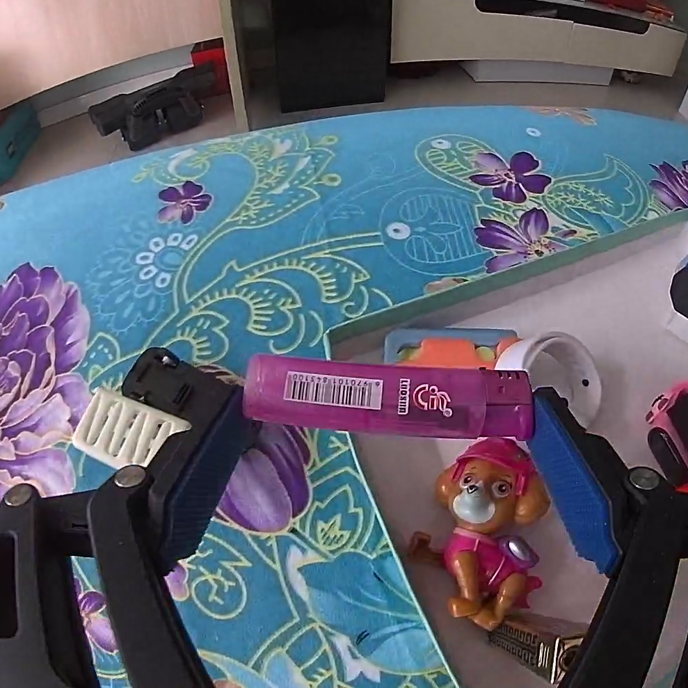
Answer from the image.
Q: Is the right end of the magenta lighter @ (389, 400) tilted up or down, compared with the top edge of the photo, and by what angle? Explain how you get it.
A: Ends: right (534, 408); left (244, 383)
Result: down by 5 degrees
